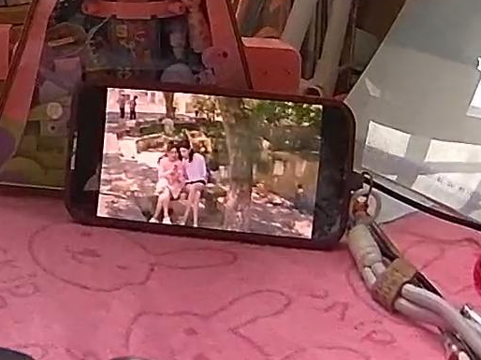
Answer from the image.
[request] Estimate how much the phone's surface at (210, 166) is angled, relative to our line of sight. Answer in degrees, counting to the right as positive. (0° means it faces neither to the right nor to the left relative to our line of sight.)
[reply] 2
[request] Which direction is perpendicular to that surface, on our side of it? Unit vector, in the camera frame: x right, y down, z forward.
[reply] (0.08, 0.01, -1.00)
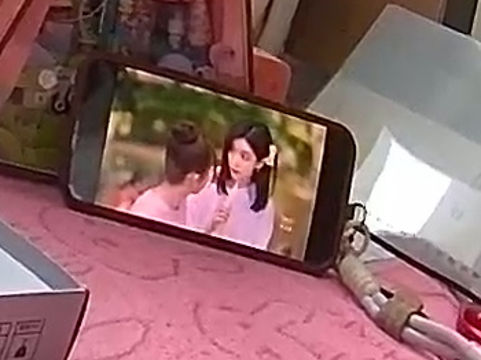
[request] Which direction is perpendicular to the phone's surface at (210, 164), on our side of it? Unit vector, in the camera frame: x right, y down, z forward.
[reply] (0.38, -0.02, -0.93)
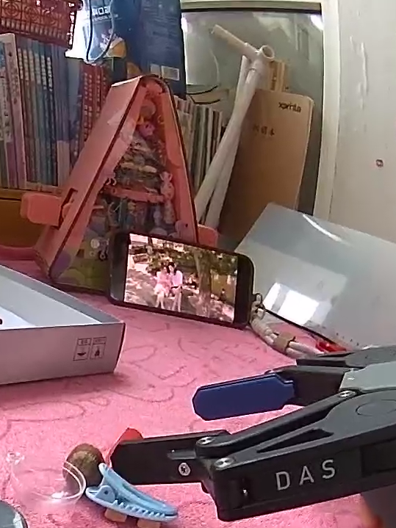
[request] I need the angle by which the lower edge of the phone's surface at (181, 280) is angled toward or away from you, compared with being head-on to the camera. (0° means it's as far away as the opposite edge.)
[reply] 7° toward
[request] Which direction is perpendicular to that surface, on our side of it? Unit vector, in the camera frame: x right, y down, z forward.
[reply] (0.35, -0.14, -0.92)
